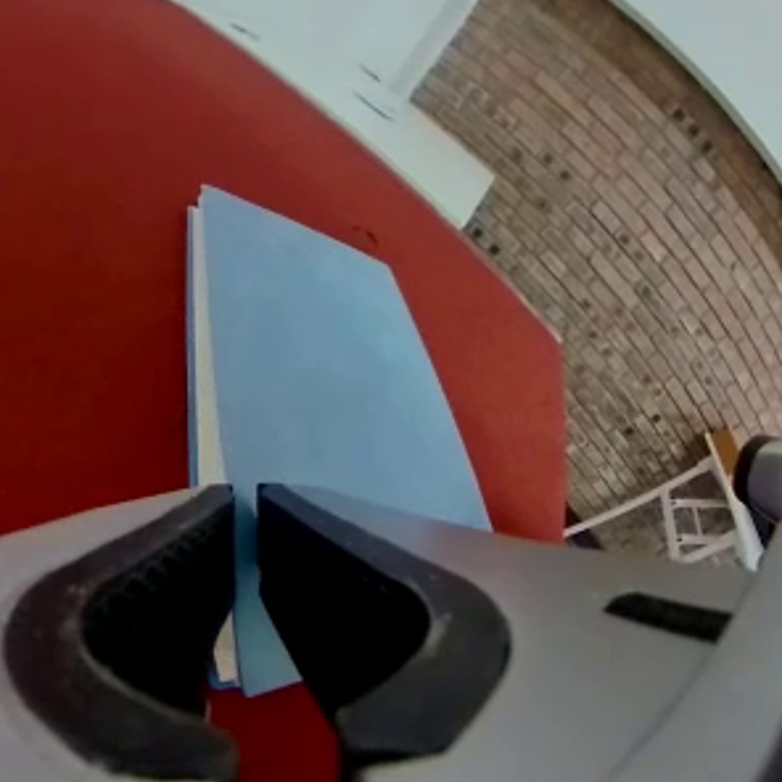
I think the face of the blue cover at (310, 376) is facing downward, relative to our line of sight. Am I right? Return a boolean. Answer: false
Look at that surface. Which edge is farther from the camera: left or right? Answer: right
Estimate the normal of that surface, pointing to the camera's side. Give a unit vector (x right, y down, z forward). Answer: (0.69, -0.48, -0.54)
